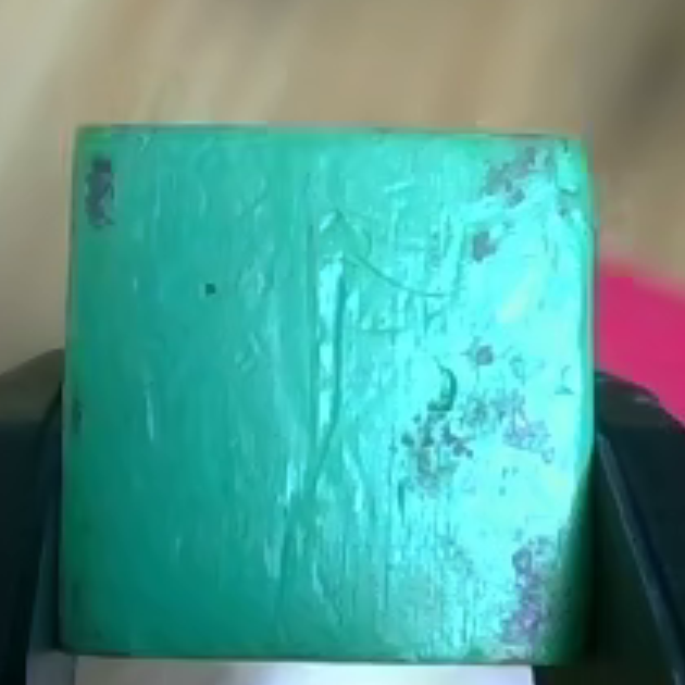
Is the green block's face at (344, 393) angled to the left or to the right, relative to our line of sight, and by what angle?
7° right.

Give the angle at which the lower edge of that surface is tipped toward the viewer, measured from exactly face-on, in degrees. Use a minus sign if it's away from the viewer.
4

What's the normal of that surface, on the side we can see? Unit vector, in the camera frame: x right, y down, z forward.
(0.12, -0.10, -0.99)

